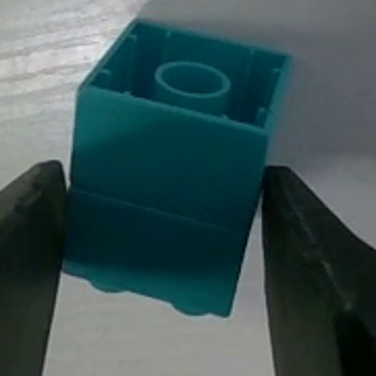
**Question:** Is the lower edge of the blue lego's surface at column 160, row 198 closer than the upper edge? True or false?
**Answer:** false

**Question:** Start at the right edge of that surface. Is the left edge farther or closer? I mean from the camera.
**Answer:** farther

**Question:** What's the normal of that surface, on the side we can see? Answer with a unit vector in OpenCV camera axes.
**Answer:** x=-0.16, y=0.52, z=-0.84

